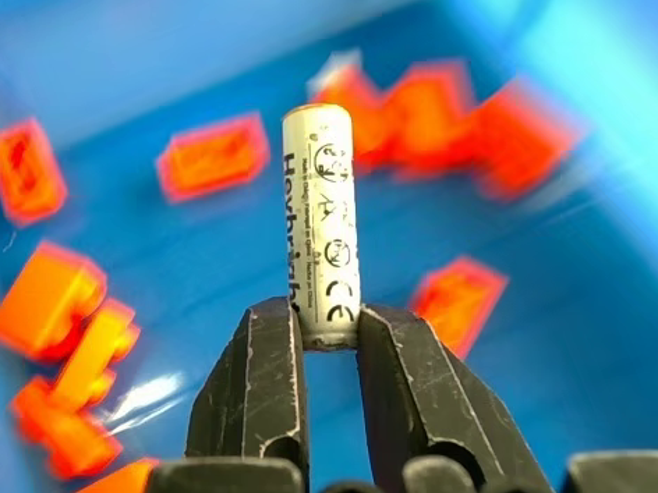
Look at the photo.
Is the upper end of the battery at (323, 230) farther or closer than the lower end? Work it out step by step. Ends: upper (317, 104); lower (329, 350)
Axis, lower to upper (right, down, forward): [-0.05, -0.96, 0.27]
Result: farther
